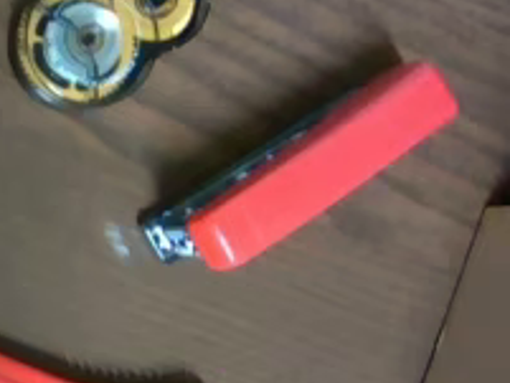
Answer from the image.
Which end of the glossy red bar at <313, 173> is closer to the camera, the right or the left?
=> the left end
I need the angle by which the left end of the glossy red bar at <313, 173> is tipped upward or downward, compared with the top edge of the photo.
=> downward by 37 degrees
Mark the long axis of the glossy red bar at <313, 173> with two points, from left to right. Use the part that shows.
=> <201, 257> and <445, 75>
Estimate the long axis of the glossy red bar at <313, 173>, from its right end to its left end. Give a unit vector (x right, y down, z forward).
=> (-0.61, 0.53, -0.59)
